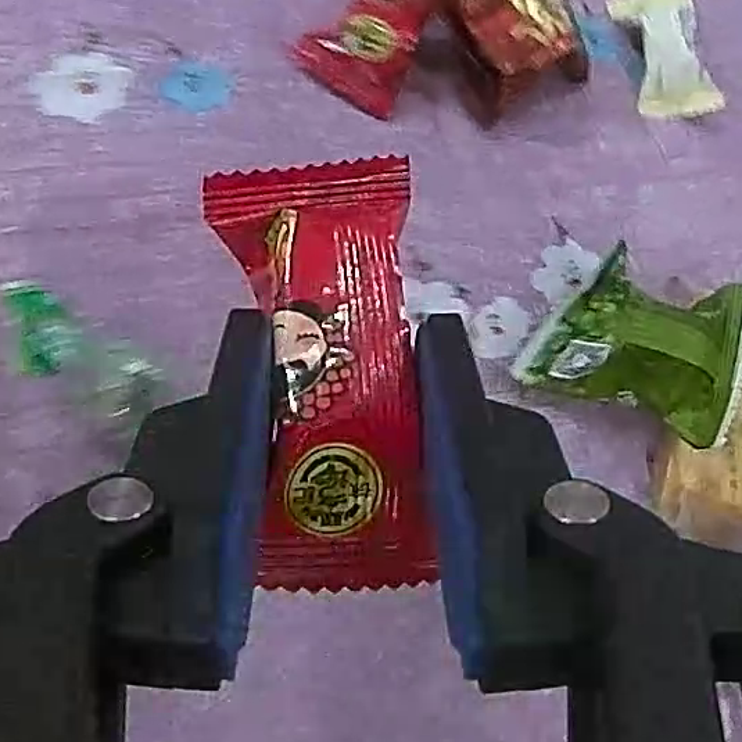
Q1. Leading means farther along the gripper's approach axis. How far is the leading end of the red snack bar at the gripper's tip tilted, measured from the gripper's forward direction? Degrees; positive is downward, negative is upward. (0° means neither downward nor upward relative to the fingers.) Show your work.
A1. Ends: upper (x=319, y=164); lower (x=352, y=591)
Axis, lower to upper (right, down, forward): [-0.09, -0.92, 0.38]
Fingers: [-0.04, -0.54, 0.84]
Result: -35

